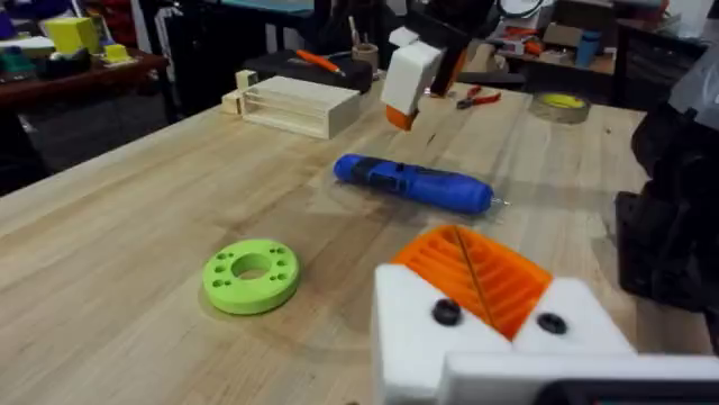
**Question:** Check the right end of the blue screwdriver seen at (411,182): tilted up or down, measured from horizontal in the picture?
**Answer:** down

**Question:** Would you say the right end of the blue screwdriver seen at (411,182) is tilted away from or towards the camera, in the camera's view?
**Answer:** towards the camera

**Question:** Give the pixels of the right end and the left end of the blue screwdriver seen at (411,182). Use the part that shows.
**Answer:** (492,200) and (334,164)

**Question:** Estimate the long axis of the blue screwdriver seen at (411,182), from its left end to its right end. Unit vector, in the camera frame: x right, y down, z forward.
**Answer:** (0.88, 0.23, -0.41)

